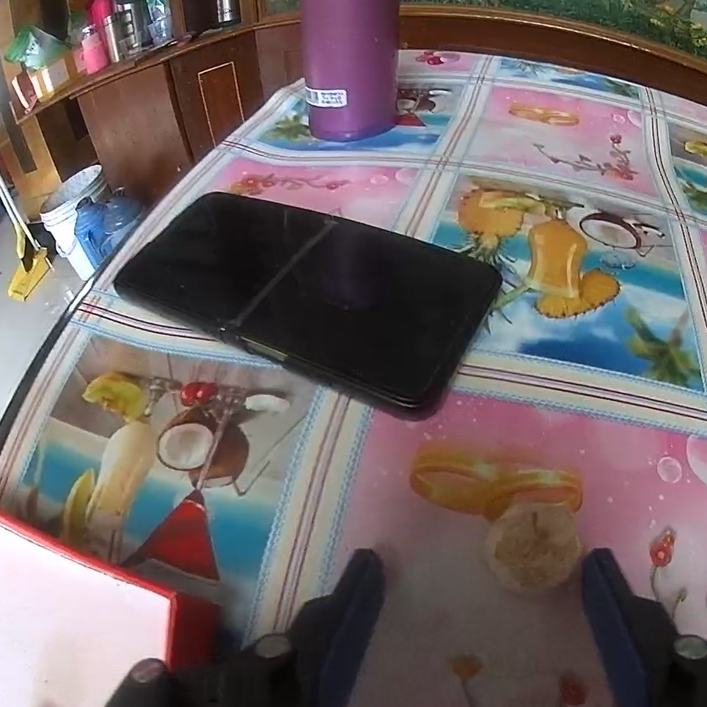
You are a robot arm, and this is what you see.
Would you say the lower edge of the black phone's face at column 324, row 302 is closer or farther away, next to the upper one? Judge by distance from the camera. closer
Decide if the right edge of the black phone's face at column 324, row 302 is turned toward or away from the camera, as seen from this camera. toward the camera
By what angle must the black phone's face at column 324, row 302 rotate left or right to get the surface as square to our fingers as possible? turn it left by 10 degrees
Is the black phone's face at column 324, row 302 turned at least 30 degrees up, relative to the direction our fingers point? yes
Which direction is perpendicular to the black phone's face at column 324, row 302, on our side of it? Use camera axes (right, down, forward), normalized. (-0.10, -0.58, -0.81)
